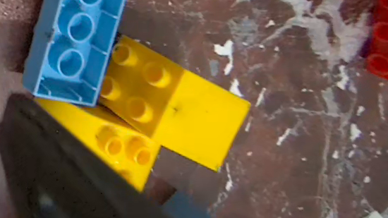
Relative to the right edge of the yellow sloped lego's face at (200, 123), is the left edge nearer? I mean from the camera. yes
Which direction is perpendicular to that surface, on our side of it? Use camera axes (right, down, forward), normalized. (0.70, 0.43, -0.57)
